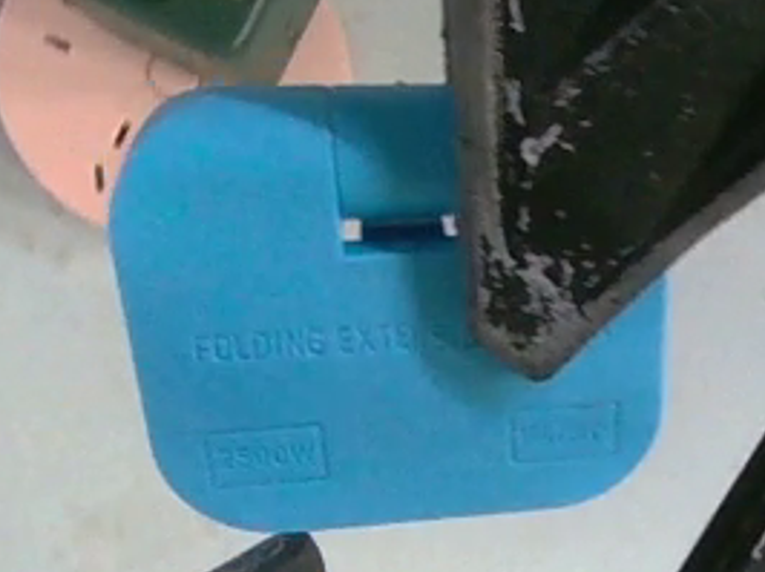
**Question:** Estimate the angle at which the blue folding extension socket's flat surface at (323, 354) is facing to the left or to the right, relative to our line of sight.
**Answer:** 2 deg left

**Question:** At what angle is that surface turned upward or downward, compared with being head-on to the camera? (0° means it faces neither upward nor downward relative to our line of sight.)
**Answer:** 26 deg down

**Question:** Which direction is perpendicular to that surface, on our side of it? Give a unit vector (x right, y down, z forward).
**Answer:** x=0.00, y=0.39, z=-0.92

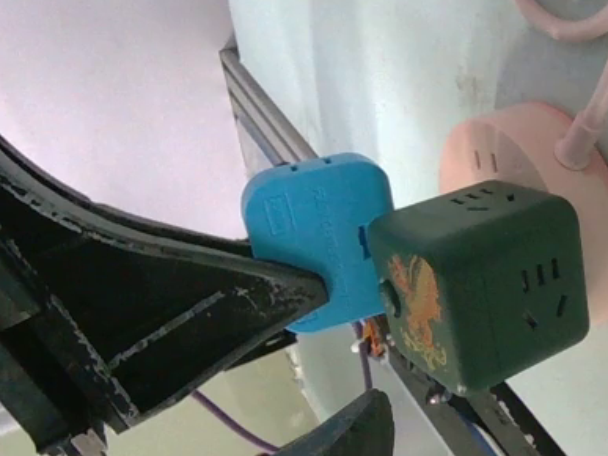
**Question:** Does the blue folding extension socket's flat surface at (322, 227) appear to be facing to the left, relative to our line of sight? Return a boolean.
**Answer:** False

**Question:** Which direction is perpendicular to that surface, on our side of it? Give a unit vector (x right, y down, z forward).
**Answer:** x=0.16, y=0.25, z=-0.95

